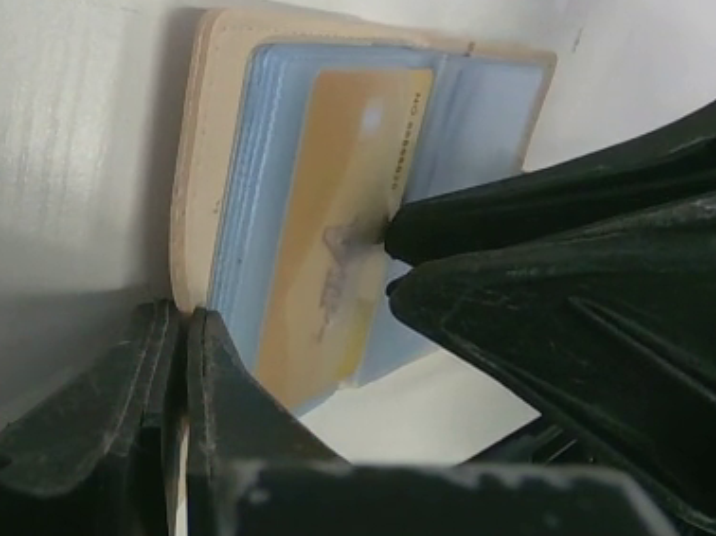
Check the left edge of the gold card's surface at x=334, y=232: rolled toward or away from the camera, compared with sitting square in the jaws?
Toward the camera.
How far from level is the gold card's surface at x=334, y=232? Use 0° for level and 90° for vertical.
2 degrees.
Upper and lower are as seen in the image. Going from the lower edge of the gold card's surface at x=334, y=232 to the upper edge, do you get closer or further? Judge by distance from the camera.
Closer.
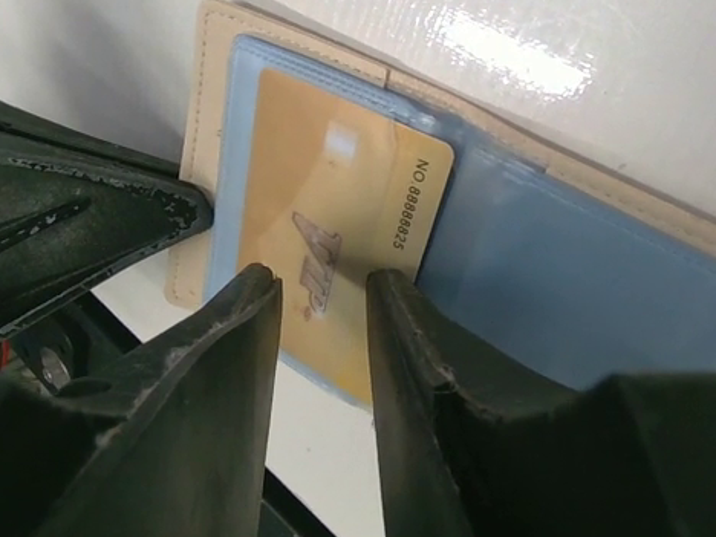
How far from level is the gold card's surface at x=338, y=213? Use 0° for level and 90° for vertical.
2 degrees.
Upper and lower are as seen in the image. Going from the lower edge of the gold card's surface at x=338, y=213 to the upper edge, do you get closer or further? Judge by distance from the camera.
Closer.
